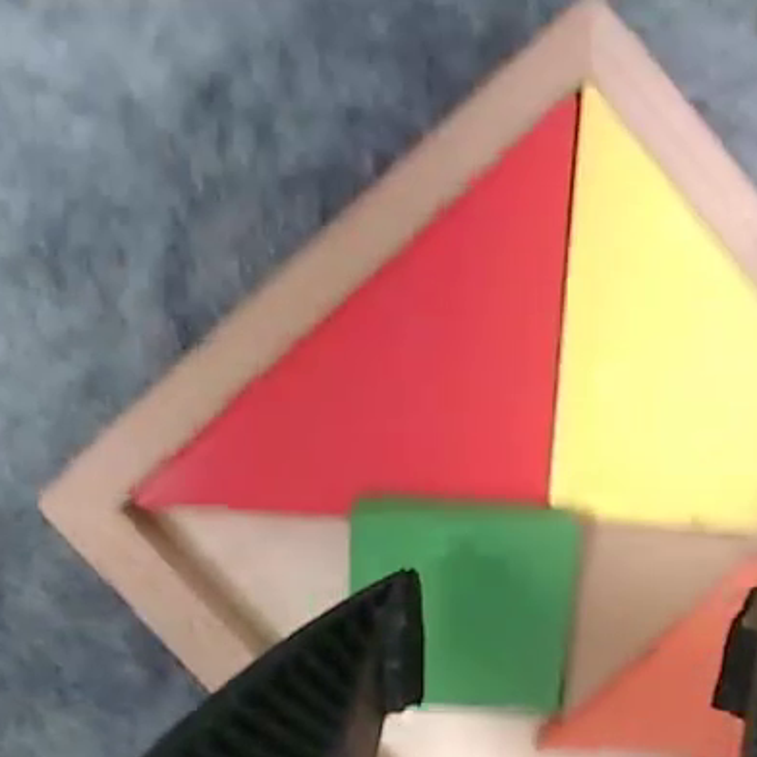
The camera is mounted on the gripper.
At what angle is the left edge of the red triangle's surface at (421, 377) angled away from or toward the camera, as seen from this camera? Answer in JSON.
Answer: {"direction": "away", "degrees": 4}
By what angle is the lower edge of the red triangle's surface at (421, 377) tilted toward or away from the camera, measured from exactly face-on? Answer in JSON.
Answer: {"direction": "toward", "degrees": 1}
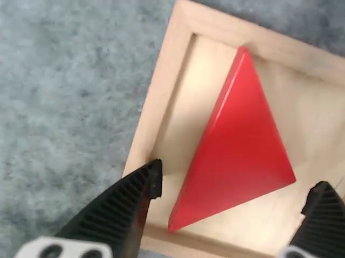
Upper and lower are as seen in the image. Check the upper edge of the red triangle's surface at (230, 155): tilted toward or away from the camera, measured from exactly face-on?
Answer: Toward.
